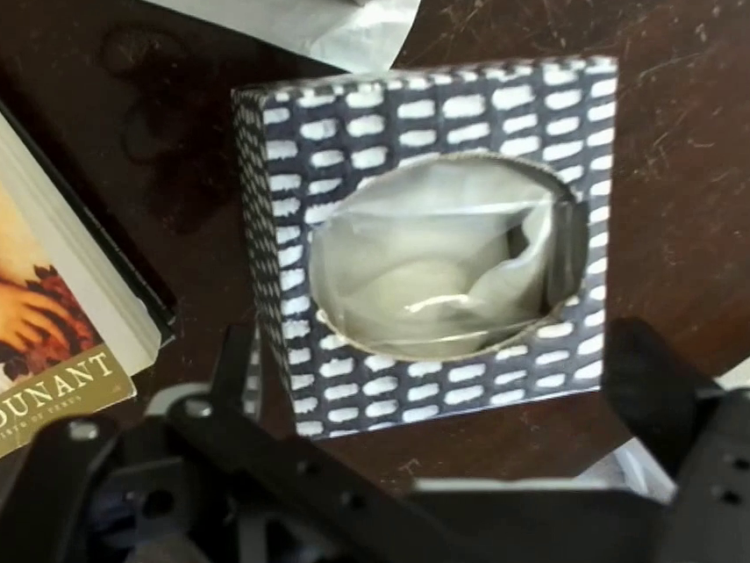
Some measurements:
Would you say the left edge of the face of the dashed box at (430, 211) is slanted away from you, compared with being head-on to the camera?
No

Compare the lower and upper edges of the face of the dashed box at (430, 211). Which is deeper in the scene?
Lower

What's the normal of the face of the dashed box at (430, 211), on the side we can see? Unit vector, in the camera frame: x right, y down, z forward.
(0.21, 0.30, -0.93)

